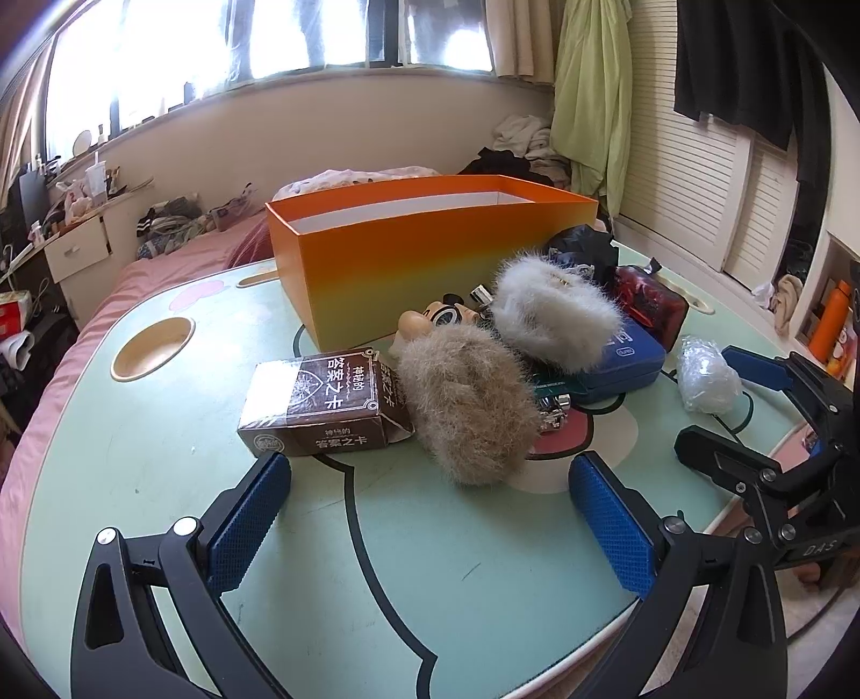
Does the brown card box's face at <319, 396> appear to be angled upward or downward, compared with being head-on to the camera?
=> Up.
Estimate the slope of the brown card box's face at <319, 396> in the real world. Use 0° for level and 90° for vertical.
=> 7 degrees.
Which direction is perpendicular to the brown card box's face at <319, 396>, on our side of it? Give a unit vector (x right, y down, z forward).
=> (-0.06, -0.74, -0.67)
